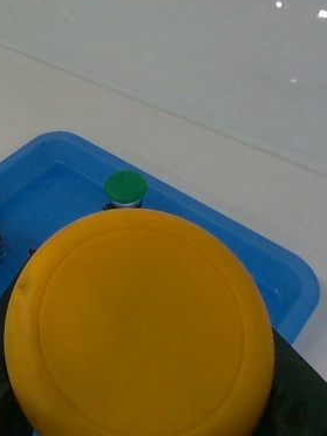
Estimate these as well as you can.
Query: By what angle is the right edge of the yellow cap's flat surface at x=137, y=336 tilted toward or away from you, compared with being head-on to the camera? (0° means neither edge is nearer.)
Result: Away from me by 9 degrees
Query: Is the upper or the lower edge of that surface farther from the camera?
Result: The upper edge
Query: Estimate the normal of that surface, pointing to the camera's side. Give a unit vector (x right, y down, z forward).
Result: (0.20, -0.40, -0.90)
